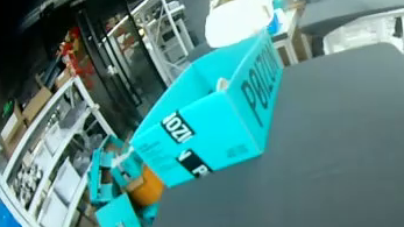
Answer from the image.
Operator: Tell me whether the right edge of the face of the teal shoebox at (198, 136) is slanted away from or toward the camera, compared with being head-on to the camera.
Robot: toward
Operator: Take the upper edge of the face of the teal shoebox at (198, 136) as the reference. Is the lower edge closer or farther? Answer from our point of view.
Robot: farther
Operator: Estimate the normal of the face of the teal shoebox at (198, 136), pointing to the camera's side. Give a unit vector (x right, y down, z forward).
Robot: [-0.30, 0.55, -0.78]
